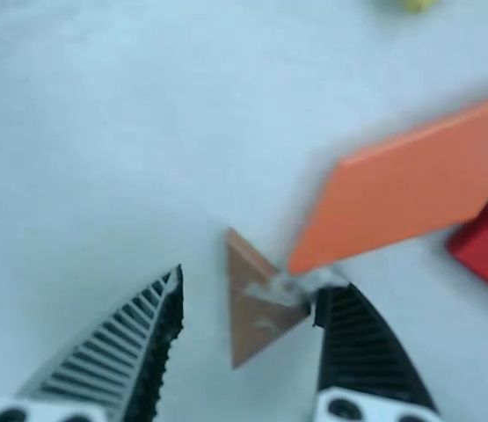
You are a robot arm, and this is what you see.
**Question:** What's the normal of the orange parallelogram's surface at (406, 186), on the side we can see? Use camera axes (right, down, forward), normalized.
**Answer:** (-0.16, 0.28, -0.95)

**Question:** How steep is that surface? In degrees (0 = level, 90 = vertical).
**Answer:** 4°

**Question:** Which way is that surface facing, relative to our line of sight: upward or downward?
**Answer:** downward

